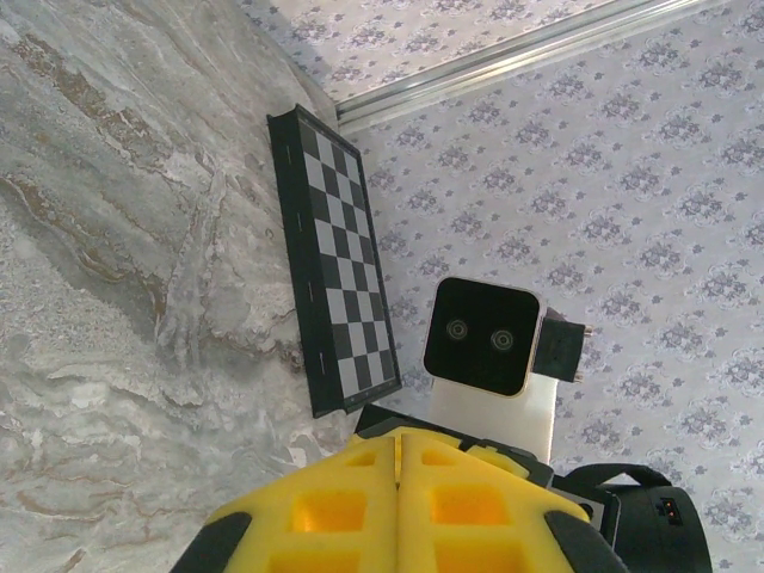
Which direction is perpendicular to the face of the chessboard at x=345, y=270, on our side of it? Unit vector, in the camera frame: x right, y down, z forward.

[0.91, -0.21, -0.35]

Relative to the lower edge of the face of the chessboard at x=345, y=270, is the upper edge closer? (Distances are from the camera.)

No.

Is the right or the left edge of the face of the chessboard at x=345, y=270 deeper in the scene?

The right edge.

